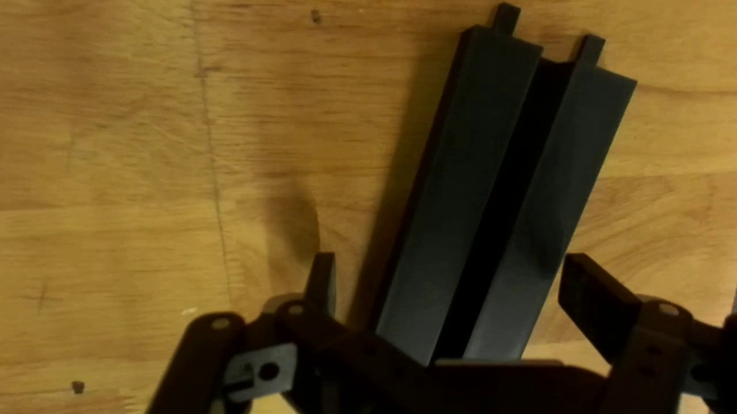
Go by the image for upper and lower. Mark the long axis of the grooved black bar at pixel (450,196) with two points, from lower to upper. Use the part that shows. (398,354) and (505,26)
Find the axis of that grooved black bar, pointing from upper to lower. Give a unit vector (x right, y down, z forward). (-0.27, 0.94, 0.22)
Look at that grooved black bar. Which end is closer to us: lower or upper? The upper end.
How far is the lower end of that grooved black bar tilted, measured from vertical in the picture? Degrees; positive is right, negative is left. -18
